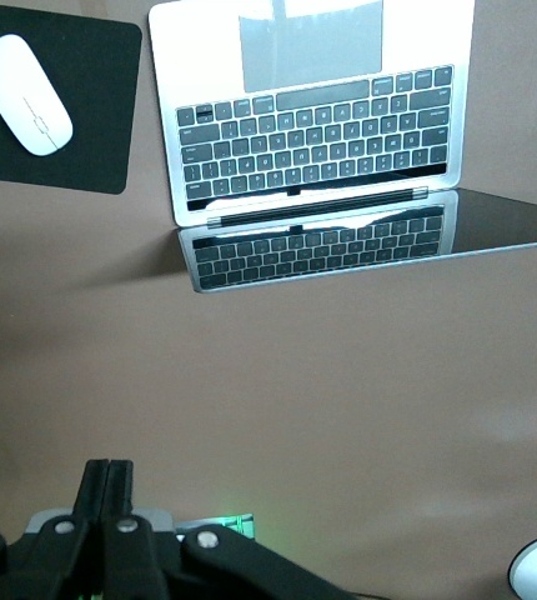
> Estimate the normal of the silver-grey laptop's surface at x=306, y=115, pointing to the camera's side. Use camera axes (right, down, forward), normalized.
(0.25, 0.35, -0.91)
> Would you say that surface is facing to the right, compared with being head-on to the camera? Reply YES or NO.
YES
